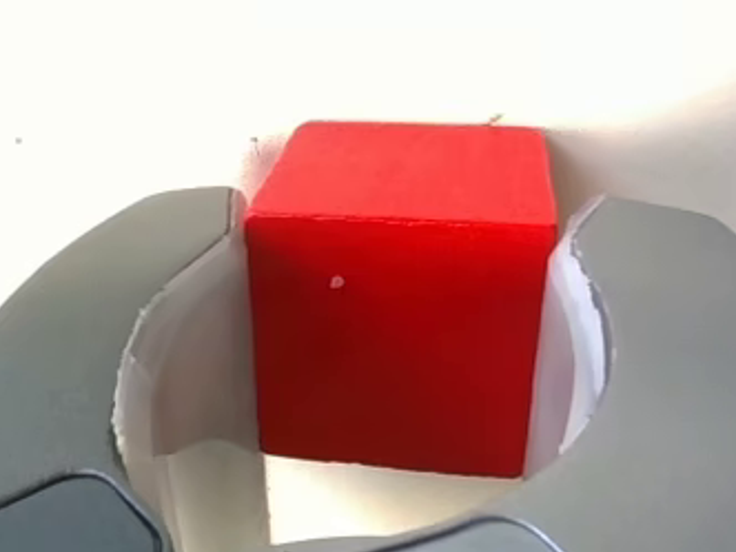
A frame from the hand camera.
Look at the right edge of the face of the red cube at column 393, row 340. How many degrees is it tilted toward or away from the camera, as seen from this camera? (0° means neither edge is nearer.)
5 degrees toward the camera.
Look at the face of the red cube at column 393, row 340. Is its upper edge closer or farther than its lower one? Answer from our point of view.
Closer.
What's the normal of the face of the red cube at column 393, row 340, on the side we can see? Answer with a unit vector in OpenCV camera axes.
x=-0.09, y=0.42, z=-0.90
